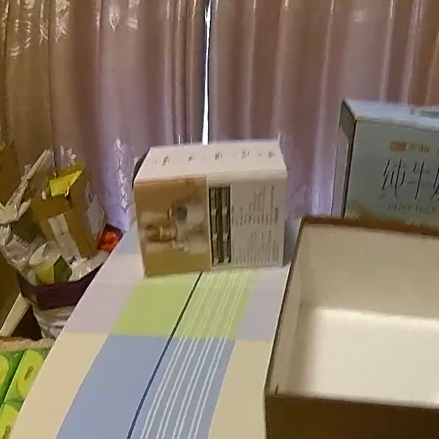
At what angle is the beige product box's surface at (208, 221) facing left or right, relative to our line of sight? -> 1° left
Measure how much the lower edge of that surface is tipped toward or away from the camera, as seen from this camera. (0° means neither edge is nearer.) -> 26° away
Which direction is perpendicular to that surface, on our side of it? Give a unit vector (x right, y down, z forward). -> (0.00, 0.44, -0.90)
